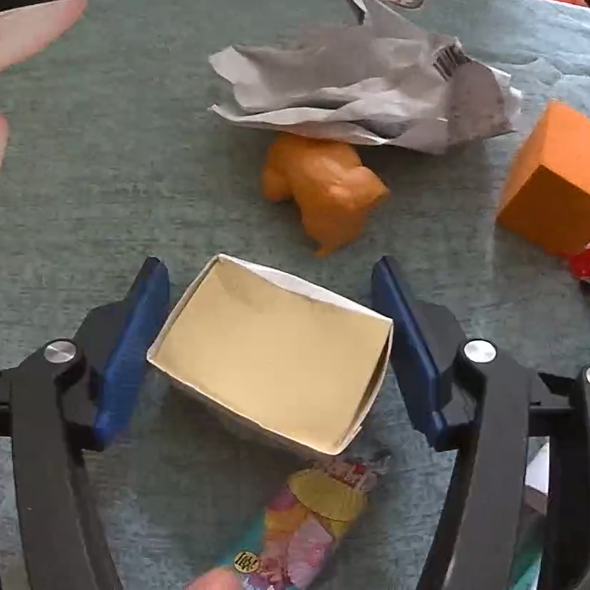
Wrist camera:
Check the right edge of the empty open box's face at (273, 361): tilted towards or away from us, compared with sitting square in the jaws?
Towards us.
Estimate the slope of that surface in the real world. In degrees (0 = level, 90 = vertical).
10 degrees.
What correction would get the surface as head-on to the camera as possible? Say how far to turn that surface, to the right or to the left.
Turn it to the right by 7 degrees.
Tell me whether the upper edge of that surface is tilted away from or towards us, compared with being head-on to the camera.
Away from us.
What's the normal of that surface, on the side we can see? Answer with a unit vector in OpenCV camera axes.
(-0.08, -0.39, -0.92)
